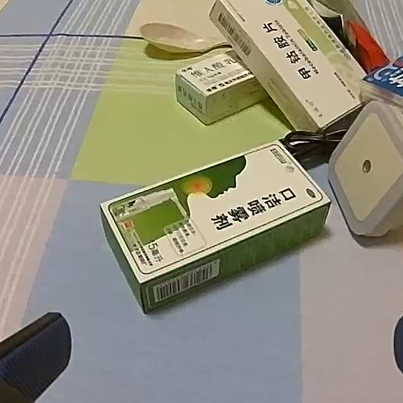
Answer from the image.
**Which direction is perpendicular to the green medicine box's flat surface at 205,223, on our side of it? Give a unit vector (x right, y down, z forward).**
(0.02, -0.64, -0.77)

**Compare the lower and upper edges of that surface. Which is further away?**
the upper edge

